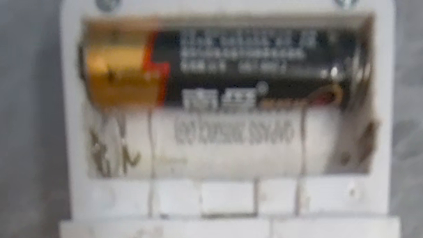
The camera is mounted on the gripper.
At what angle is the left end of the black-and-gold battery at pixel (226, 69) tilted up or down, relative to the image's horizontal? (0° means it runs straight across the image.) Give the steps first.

Ends: left (81, 73); right (371, 65)
Result: 2 degrees down

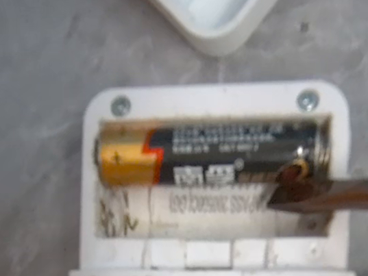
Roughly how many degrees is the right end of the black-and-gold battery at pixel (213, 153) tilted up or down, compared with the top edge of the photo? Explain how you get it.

Ends: right (330, 151); left (97, 154)
Result: 1 degree up

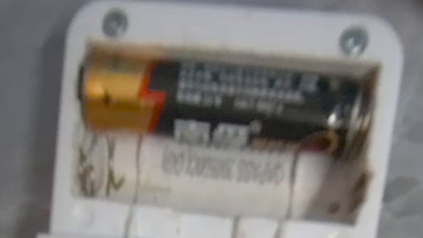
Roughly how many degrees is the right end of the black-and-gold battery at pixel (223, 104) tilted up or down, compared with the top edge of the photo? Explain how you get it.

Ends: right (370, 121); left (79, 87)
Result: 7 degrees down

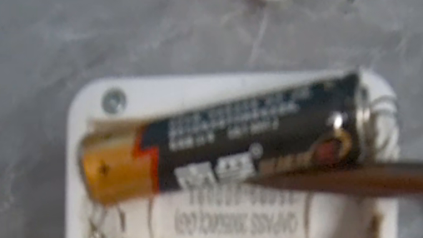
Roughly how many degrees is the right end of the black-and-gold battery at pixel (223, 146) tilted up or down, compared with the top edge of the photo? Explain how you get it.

Ends: right (370, 114); left (83, 176)
Result: 12 degrees up

